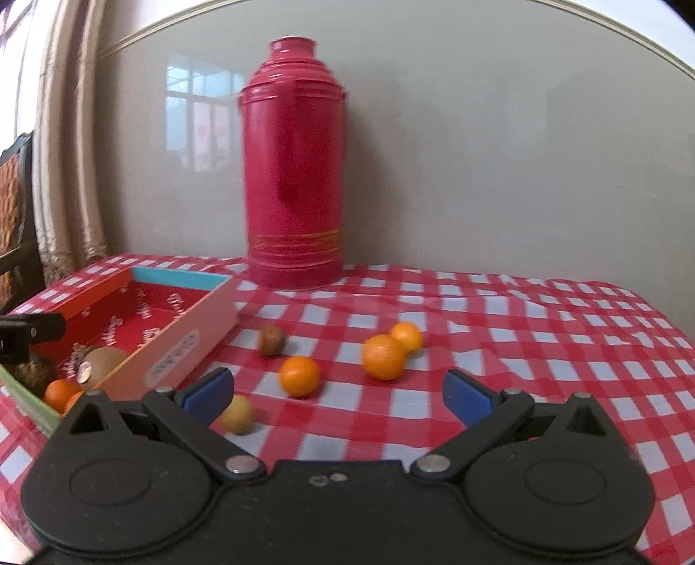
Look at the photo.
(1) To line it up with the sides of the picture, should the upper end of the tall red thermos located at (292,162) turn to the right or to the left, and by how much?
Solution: turn it to the right by 2°
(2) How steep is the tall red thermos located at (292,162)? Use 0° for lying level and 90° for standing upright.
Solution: 89°
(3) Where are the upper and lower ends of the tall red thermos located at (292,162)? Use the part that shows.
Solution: (290,36) and (298,291)
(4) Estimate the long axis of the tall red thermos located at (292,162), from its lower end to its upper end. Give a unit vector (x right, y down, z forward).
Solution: (0.00, -0.91, -0.41)
